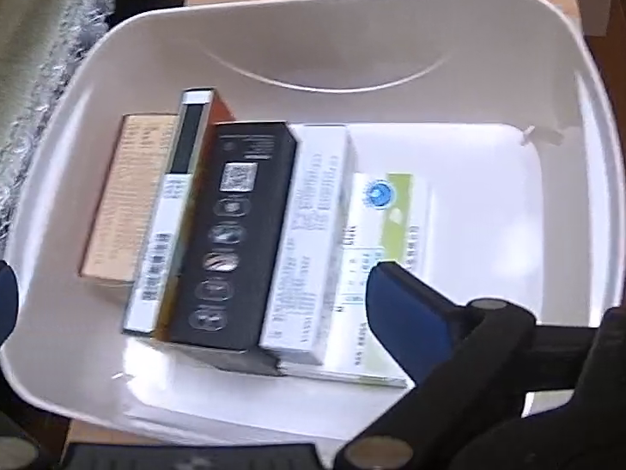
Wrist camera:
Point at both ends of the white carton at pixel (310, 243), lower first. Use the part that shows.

(293, 362) and (324, 123)

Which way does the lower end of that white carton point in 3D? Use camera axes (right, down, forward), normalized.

(-0.11, 0.94, -0.33)

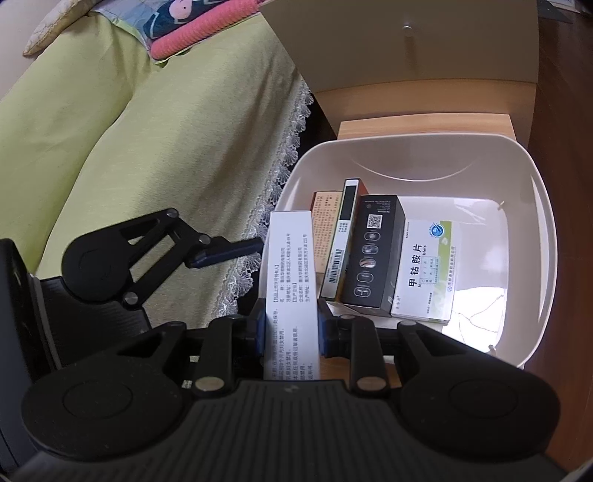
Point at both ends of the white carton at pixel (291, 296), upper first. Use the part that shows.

(290, 211) and (293, 380)

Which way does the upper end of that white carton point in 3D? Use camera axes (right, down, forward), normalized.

(-0.03, -0.81, 0.59)

